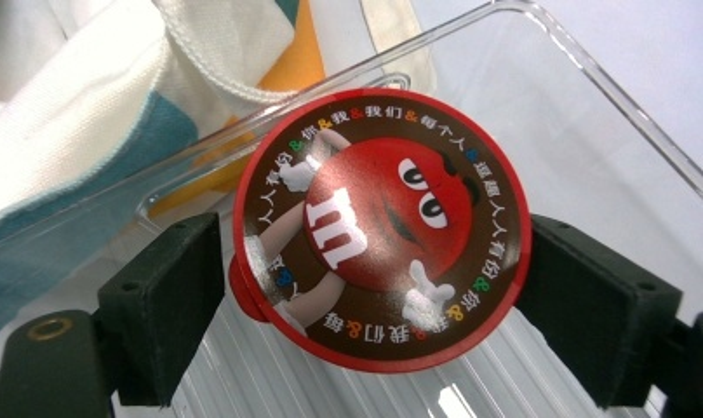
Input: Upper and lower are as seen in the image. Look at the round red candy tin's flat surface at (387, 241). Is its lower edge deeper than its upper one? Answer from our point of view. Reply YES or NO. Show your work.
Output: Normal (right, down, forward): [0.05, -0.26, -0.96]
Result: NO
